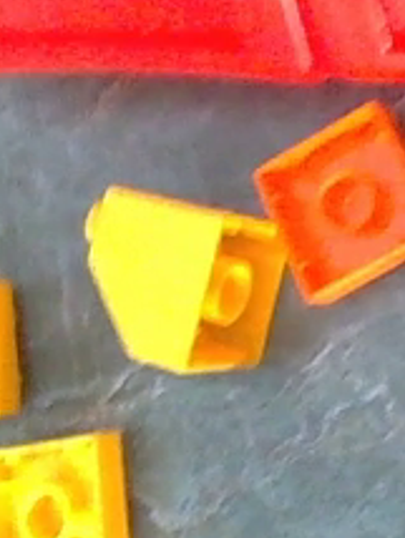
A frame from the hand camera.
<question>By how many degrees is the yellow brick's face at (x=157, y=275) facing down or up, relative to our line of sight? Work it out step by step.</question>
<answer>Normal (right, down, forward): (-0.51, -0.06, -0.86)
Result: 4 degrees up</answer>
